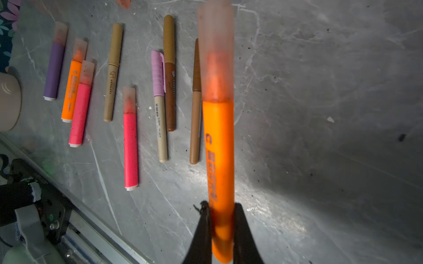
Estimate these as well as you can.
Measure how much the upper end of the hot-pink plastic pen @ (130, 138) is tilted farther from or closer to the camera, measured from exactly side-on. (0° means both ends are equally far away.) 3° farther
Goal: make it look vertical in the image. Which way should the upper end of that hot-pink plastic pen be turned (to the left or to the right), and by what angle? turn it 2° right
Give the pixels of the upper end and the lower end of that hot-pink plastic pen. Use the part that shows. (128, 87) and (131, 190)
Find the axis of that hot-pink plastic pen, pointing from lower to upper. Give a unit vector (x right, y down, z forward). (-0.08, -1.00, 0.06)
